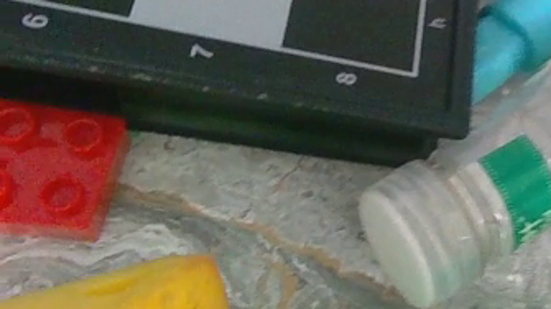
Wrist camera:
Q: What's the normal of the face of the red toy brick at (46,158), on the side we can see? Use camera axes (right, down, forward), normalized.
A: x=0.12, y=-0.27, z=-0.96
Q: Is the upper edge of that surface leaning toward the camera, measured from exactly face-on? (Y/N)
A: N
